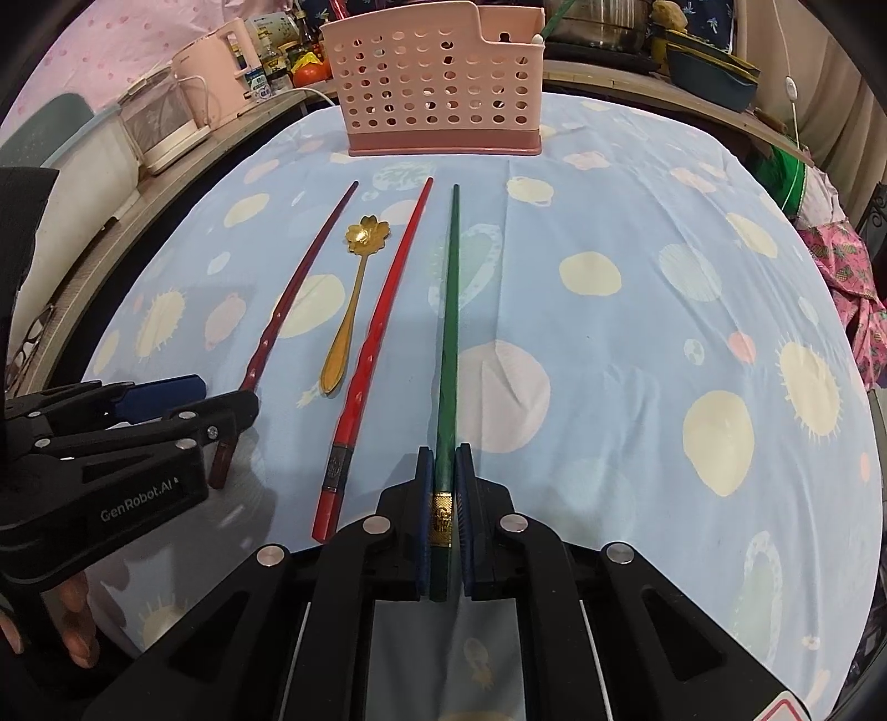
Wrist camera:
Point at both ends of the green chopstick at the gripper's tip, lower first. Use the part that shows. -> column 438, row 601 and column 456, row 184
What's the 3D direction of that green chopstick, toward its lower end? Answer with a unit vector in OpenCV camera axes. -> x=-0.04, y=0.83, z=-0.56
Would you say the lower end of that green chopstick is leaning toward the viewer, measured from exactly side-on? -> yes
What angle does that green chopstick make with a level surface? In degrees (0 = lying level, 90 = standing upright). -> 2 deg
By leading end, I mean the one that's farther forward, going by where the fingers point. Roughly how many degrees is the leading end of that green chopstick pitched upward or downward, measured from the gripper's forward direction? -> 43 deg up
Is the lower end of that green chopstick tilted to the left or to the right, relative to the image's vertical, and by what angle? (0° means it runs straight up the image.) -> 2 deg left
